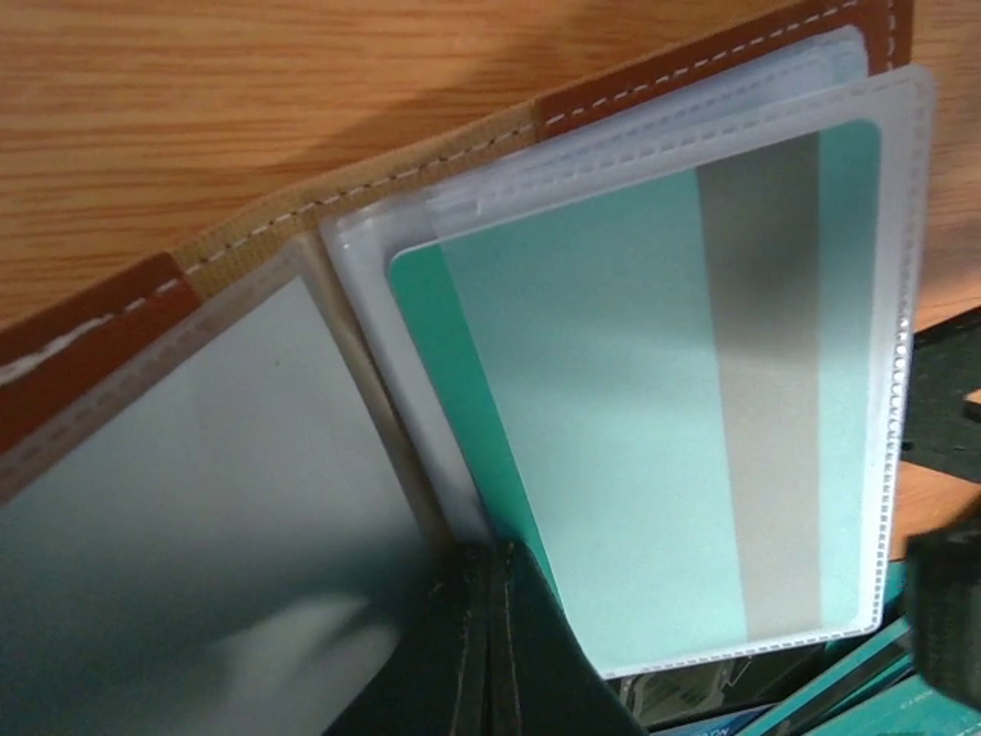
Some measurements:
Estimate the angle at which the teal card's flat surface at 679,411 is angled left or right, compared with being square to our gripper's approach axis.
Right by 2 degrees.

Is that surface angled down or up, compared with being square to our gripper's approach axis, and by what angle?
Down by 3 degrees.

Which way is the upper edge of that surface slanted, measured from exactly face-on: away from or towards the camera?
Towards.

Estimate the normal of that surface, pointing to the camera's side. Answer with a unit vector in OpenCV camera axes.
[0.02, 0.49, -0.87]

